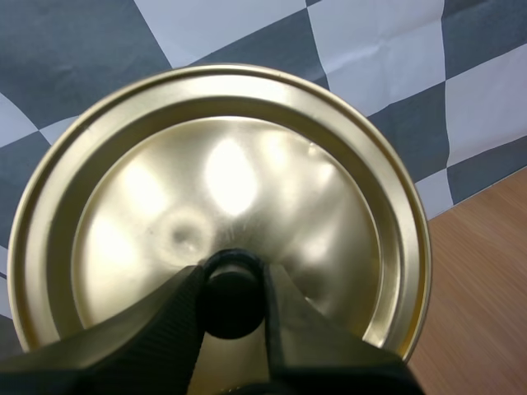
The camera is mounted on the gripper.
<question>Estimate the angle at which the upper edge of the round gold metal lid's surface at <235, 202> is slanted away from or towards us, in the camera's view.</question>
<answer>0 degrees</answer>
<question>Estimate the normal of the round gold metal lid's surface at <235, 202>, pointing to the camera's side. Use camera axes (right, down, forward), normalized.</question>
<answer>x=0.05, y=-0.02, z=-1.00</answer>
